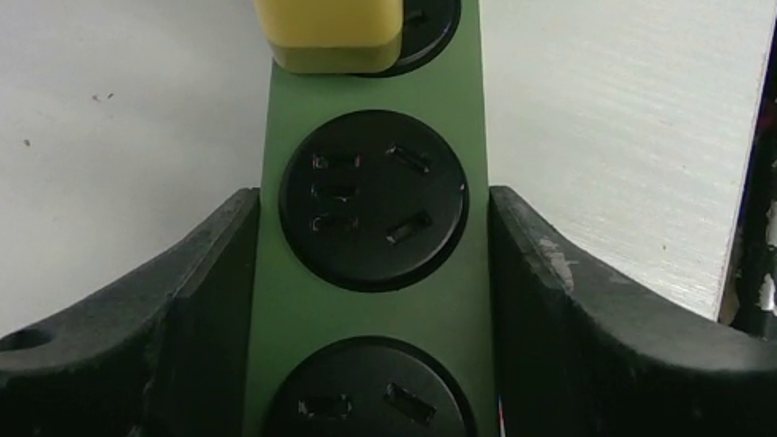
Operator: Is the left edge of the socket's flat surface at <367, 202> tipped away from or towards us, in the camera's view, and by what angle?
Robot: 4 degrees away
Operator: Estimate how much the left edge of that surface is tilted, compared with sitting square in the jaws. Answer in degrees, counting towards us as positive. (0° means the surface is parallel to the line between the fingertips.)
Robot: -2
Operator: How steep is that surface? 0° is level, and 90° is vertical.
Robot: 3 degrees
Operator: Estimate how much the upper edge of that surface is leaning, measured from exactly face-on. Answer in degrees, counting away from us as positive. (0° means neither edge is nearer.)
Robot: 19
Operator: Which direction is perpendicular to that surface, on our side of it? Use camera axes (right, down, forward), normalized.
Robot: (-0.04, -0.31, -0.95)
